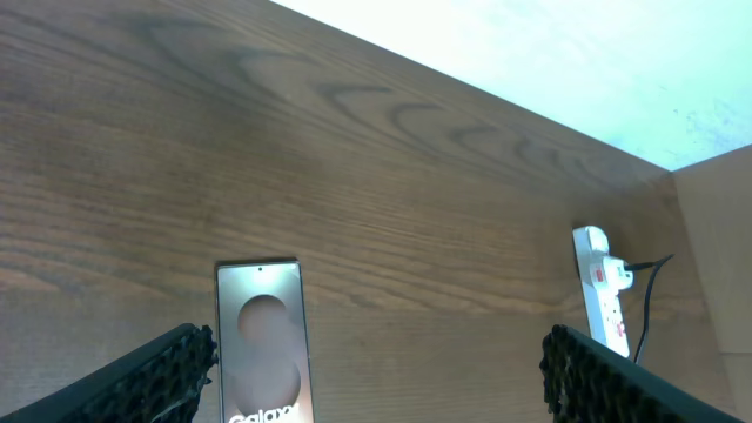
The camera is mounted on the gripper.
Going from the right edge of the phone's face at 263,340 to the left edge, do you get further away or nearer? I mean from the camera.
nearer
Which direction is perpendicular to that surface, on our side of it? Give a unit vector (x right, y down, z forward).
[0.47, -0.27, -0.84]
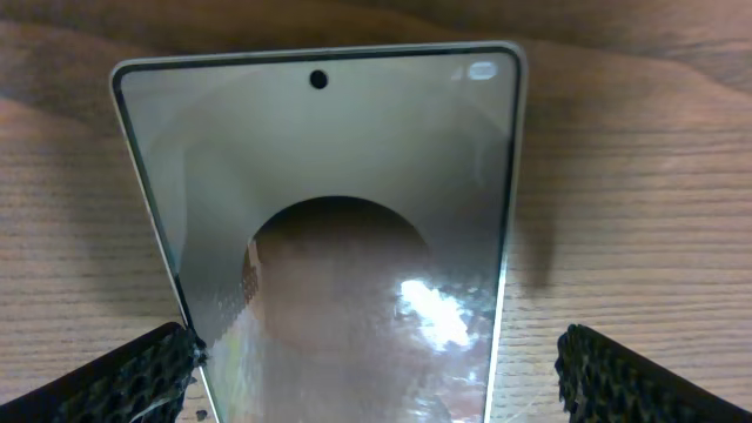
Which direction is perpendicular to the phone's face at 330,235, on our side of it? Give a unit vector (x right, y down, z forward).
[0.03, 0.40, -0.92]
